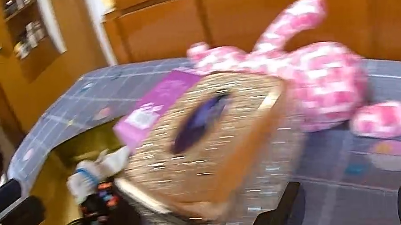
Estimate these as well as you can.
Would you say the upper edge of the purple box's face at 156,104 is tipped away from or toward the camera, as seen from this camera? away
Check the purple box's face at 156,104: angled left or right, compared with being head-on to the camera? left
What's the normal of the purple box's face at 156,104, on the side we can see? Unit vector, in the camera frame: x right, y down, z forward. (-0.23, -0.73, -0.64)
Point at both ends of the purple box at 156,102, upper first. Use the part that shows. 194,65 and 121,142
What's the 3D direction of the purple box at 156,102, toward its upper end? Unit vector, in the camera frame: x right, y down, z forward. (0.56, -0.64, 0.53)
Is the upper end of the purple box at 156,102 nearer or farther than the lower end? farther
